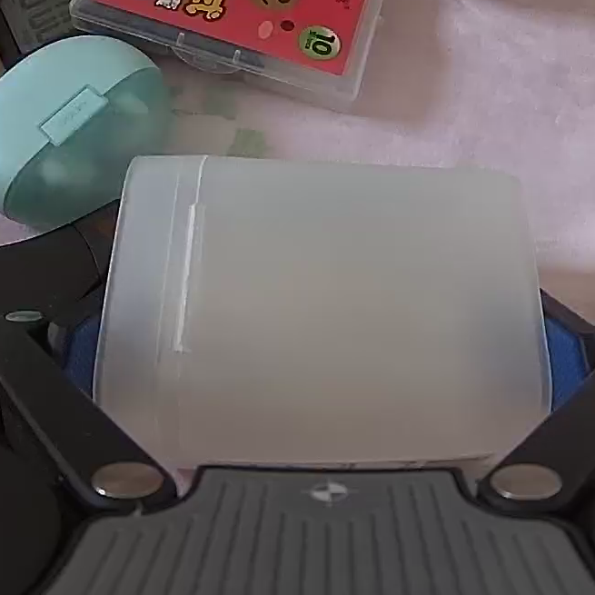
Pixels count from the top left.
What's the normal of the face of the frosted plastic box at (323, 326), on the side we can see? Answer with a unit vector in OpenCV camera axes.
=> x=0.02, y=-0.37, z=-0.93
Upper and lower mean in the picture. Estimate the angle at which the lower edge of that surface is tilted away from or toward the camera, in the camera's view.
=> 19 deg toward the camera
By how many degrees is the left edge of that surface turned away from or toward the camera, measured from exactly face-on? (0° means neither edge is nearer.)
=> 3 deg toward the camera
